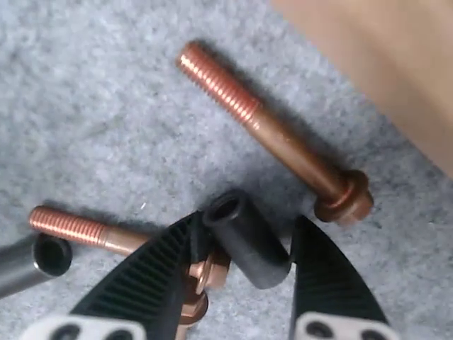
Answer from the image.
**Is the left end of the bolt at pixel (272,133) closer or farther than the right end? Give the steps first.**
Ends: left (182,49); right (364,217)
Axis, right to left (right, down, forward): x=-0.75, y=-0.63, z=-0.22
Result: closer

